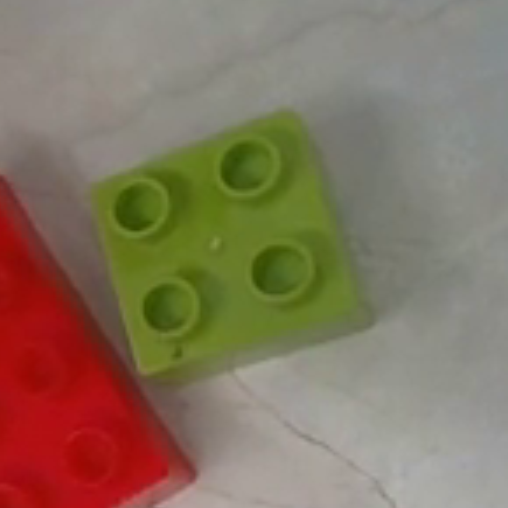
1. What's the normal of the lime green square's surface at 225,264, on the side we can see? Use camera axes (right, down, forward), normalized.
[-0.17, -0.16, -0.97]
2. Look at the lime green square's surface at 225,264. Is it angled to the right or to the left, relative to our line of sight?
to the left
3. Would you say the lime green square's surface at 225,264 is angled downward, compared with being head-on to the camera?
no
